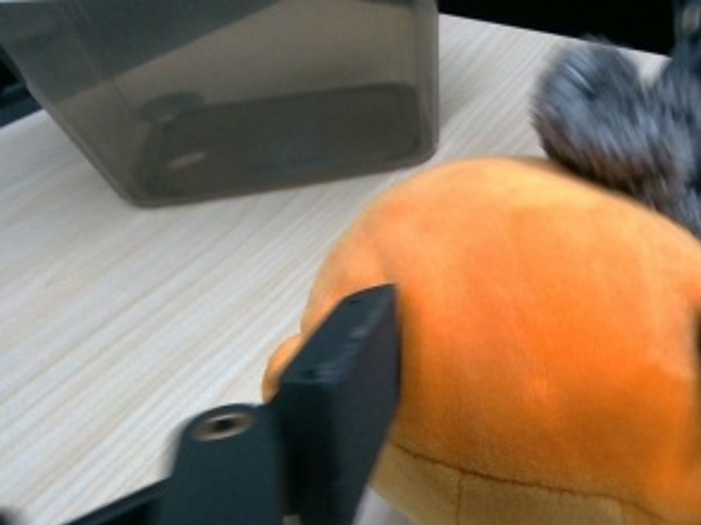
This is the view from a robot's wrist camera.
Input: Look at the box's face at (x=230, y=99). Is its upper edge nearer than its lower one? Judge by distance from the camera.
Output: yes
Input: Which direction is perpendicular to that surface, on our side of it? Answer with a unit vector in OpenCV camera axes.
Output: [0.07, 0.71, -0.70]
